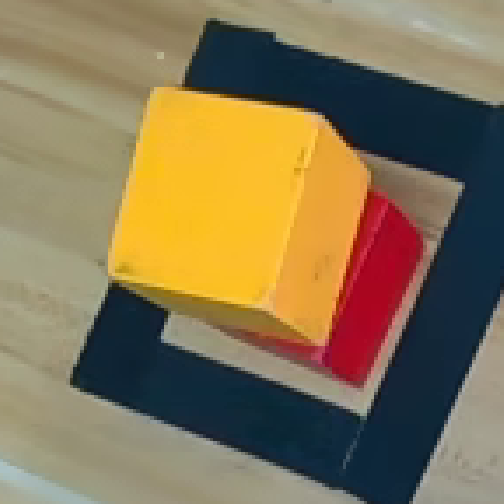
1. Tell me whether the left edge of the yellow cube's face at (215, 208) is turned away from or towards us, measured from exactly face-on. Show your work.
Normal (right, down, forward): [-0.38, -0.22, -0.90]
Result: away
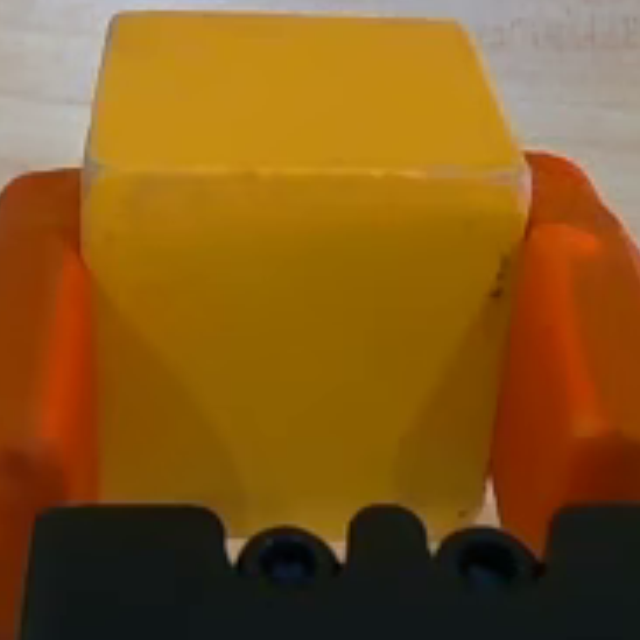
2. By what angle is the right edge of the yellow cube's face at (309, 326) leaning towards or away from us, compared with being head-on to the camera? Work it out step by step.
Normal (right, down, forward): [0.07, 0.58, -0.81]
Result: away by 5 degrees
